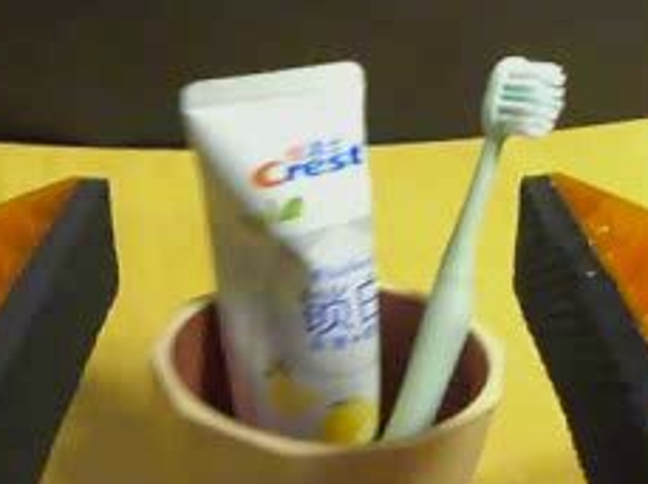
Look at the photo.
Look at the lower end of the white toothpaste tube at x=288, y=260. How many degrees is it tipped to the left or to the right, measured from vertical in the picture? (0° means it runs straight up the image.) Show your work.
Ends: lower x=316, y=447; upper x=264, y=70
Result: right by 8 deg
